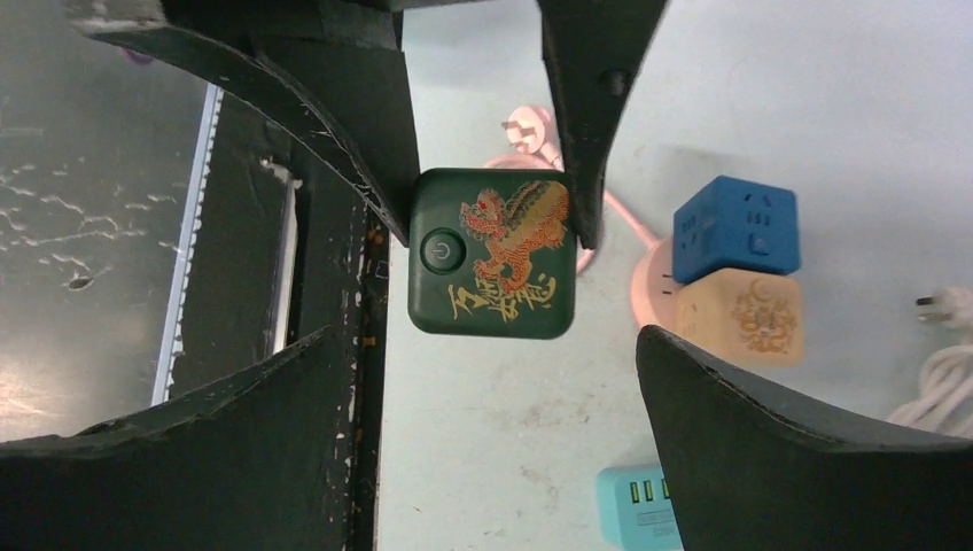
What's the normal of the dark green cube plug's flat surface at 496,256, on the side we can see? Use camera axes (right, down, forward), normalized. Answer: [-0.12, 0.03, -0.99]
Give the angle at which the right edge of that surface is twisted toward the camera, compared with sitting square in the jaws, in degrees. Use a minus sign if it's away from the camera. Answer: 6
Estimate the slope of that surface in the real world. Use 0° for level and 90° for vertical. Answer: 23 degrees
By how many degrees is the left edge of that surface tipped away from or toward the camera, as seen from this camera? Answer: 6 degrees away
